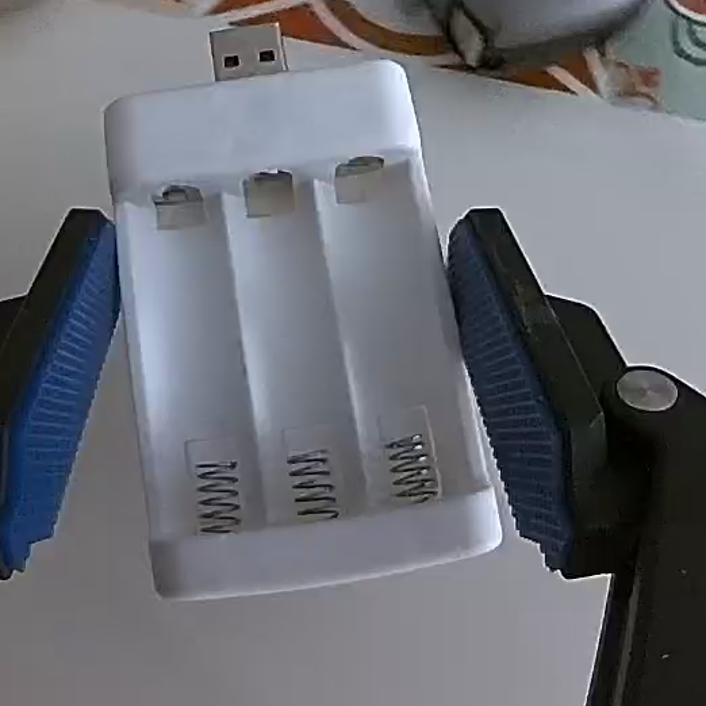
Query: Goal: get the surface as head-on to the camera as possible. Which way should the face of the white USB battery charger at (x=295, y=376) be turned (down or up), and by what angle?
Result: Turn it 14° down
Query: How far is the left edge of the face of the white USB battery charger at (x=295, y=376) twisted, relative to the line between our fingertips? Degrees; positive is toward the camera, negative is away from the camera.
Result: -2
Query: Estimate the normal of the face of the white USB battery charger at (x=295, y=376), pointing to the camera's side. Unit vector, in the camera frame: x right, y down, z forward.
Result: x=0.05, y=-0.27, z=-0.96
